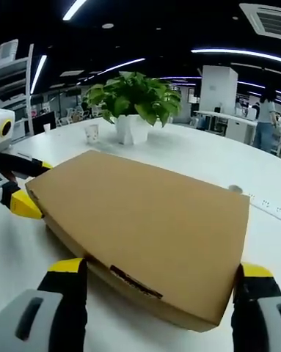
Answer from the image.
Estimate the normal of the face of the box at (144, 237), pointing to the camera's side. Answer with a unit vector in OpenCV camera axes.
[-0.04, -0.88, -0.47]
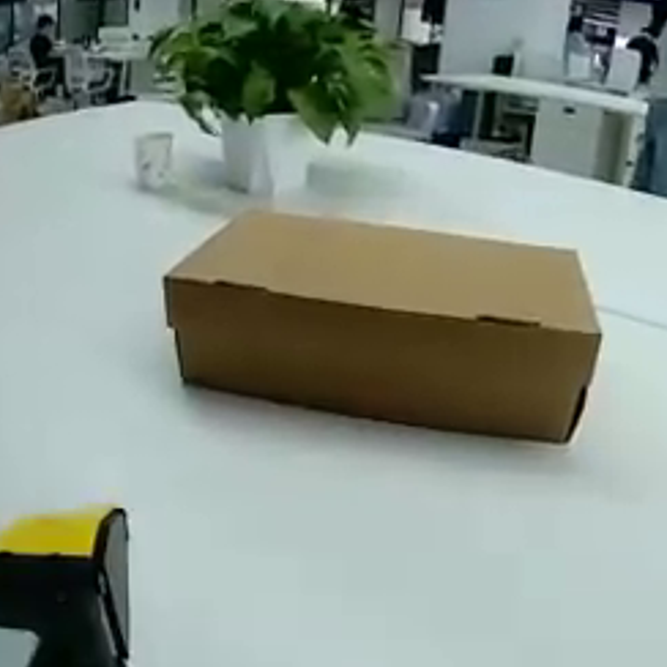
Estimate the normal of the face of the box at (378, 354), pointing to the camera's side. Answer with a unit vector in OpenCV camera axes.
[-0.27, 0.49, -0.83]
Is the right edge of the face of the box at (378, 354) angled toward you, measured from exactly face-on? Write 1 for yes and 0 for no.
1
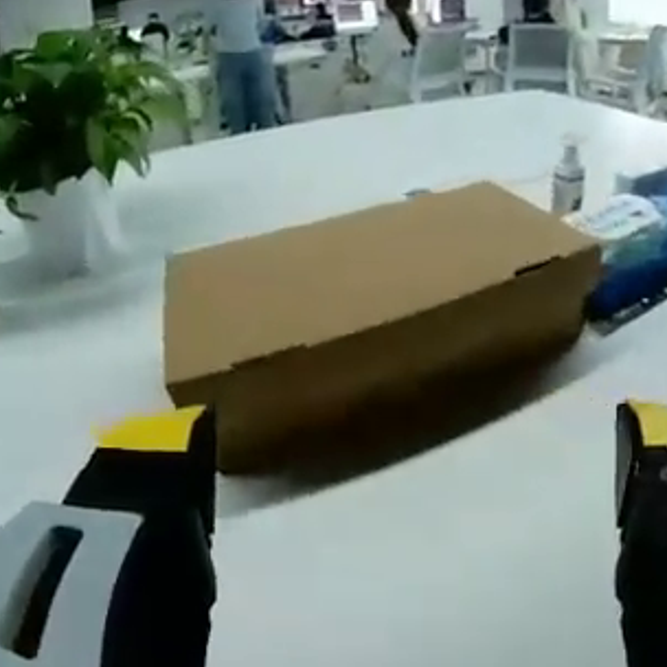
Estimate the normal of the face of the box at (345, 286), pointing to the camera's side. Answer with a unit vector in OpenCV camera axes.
[-0.14, -0.76, -0.63]
